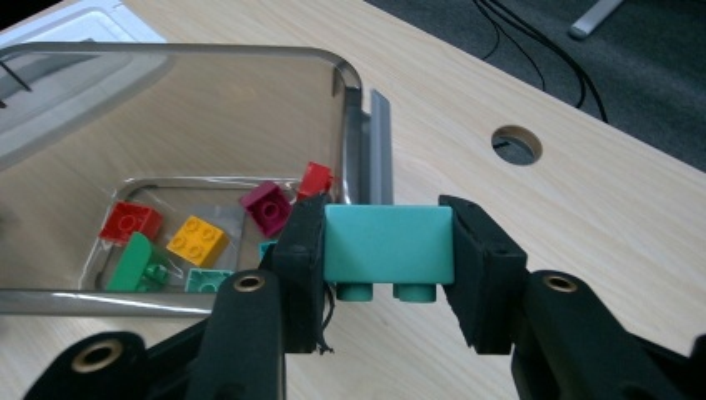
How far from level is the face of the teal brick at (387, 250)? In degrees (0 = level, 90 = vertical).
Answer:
17°
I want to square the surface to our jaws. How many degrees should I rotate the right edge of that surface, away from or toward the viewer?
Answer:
turn it away from the viewer by 3°
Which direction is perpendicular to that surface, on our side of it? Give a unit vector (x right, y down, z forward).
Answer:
x=-0.04, y=-0.21, z=-0.98
